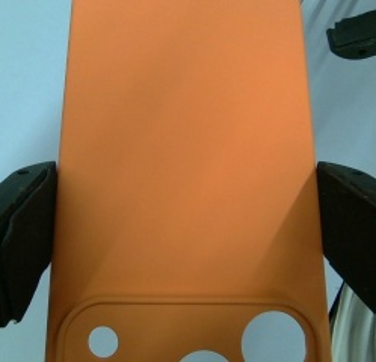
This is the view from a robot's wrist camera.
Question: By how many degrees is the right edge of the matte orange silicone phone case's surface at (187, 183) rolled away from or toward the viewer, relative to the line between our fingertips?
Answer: 0°

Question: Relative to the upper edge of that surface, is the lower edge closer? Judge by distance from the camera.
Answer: yes

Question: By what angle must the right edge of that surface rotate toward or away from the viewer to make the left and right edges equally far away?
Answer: turn it 4° toward the viewer

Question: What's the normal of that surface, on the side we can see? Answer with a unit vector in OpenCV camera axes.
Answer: [0.07, -0.15, -0.99]

